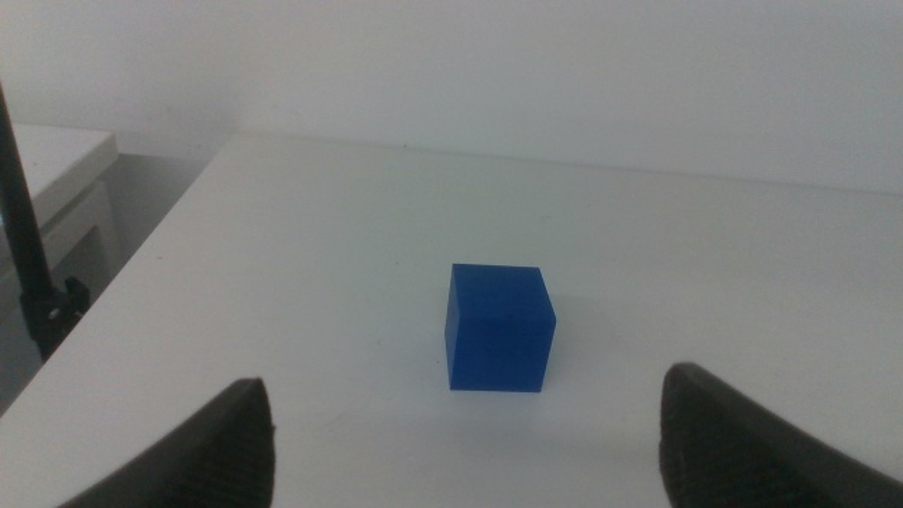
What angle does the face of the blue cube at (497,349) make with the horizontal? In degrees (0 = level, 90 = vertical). 83 deg
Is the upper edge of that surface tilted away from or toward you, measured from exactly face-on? toward
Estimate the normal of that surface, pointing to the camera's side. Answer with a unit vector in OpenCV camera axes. [0.03, 0.61, -0.79]
